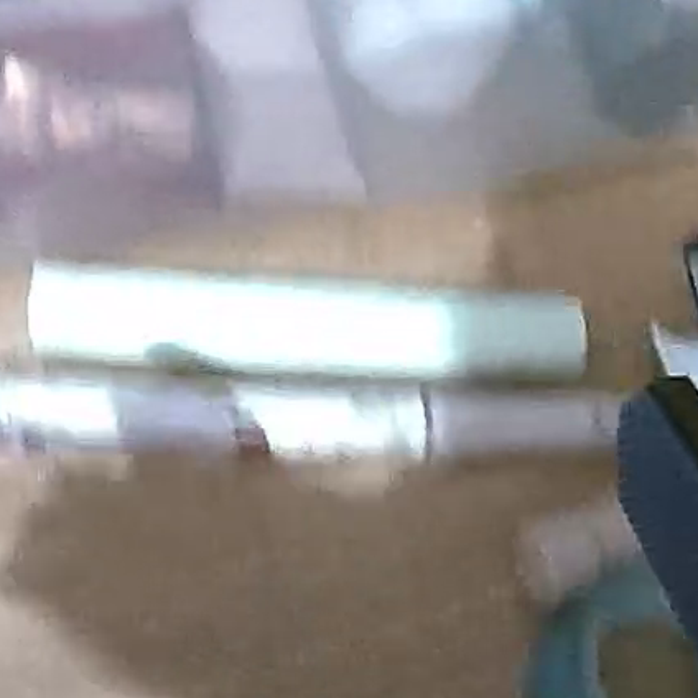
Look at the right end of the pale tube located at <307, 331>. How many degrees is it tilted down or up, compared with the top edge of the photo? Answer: down by 4 deg
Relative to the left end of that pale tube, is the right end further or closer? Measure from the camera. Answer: further
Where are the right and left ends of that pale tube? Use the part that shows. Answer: <588, 344> and <26, 306>
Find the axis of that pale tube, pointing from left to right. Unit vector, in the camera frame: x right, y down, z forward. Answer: x=0.98, y=0.06, z=0.18
